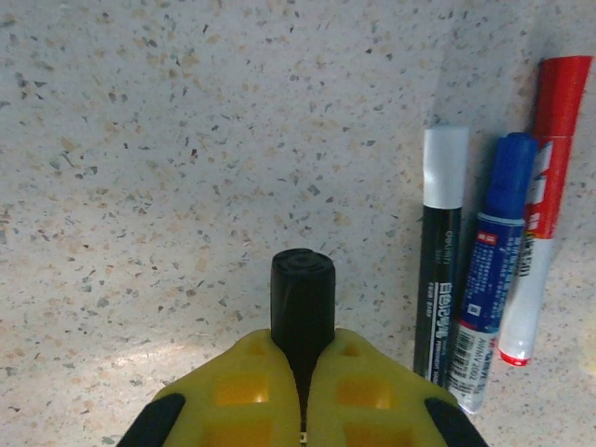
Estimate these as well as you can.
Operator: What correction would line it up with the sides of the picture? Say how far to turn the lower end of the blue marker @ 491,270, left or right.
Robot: turn it 11° right
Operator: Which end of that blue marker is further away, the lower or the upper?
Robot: the lower end
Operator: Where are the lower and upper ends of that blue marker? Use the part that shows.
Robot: 462,409 and 518,133
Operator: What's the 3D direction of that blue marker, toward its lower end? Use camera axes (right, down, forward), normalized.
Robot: x=-0.09, y=0.98, z=0.20
